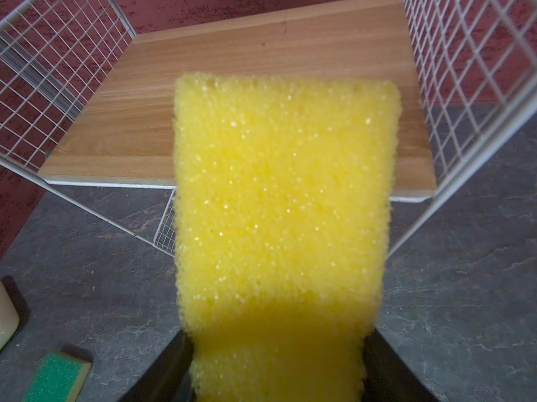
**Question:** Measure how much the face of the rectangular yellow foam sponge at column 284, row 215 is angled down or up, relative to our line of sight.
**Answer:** down by 13°

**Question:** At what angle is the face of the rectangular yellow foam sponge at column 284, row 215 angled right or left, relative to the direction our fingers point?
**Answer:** left by 2°

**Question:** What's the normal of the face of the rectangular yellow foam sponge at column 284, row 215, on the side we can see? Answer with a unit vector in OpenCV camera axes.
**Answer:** x=-0.05, y=0.17, z=-0.98

